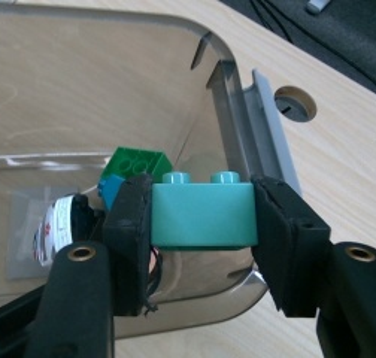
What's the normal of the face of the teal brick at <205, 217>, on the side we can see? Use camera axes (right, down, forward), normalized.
x=0.04, y=-0.31, z=-0.95
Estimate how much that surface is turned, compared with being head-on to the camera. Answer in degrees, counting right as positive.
5
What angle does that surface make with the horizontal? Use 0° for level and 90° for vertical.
13 degrees
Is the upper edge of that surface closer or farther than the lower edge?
farther
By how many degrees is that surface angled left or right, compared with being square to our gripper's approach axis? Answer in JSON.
{"direction": "left", "degrees": 1}
